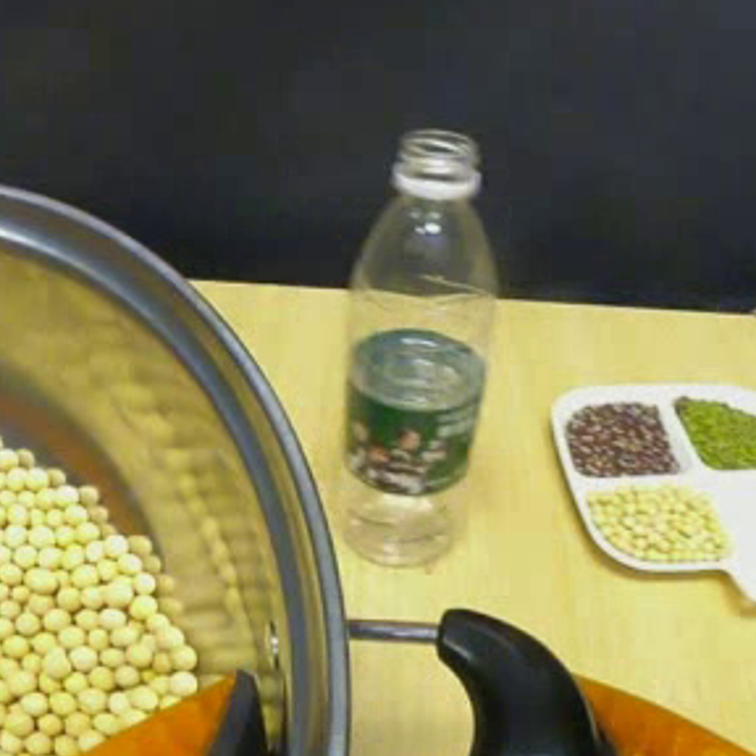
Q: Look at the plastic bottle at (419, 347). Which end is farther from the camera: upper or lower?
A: The lower end.
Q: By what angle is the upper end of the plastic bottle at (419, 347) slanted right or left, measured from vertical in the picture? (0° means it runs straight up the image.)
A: 5 degrees right.
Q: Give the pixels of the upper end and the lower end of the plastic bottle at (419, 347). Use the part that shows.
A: (439, 131) and (398, 564)
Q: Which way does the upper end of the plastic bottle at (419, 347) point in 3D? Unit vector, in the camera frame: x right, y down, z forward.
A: [0.05, -0.88, -0.47]
